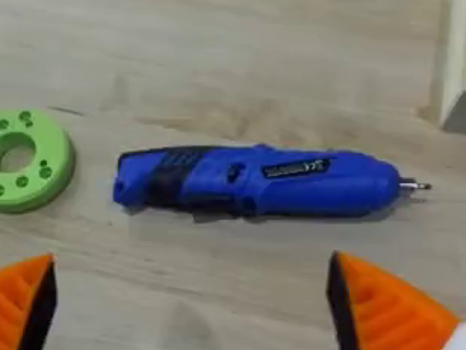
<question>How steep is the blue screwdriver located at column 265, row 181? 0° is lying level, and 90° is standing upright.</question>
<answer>2°</answer>
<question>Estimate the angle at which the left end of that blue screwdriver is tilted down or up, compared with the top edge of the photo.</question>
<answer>1° up</answer>
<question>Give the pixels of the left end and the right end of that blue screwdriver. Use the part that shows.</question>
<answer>column 114, row 178 and column 430, row 185</answer>
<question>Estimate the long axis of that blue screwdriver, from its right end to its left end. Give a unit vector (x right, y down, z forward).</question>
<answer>[-1.00, -0.03, 0.04]</answer>
